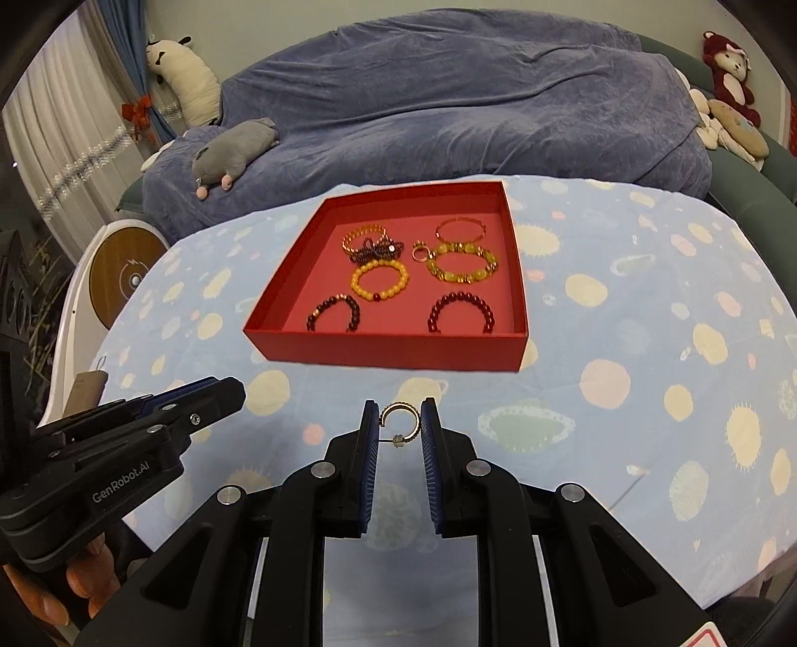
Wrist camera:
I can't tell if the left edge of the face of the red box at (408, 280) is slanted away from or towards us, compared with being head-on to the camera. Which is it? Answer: away
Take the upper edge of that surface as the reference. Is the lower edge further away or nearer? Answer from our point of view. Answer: nearer
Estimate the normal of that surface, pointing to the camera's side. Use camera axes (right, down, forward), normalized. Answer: x=-0.21, y=-0.62, z=-0.75
